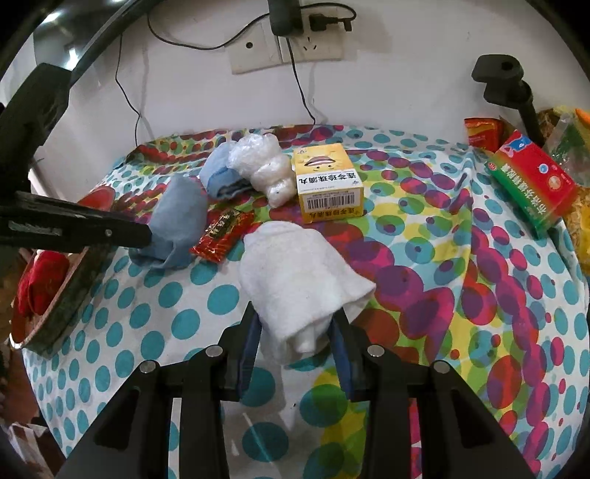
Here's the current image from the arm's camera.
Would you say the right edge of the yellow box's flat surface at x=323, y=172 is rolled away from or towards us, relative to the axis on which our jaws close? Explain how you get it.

Normal (right, down, forward): x=-0.15, y=-0.67, z=-0.72
Line between the fingertips: x=1.00, y=0.00, z=0.01
Result: Towards us

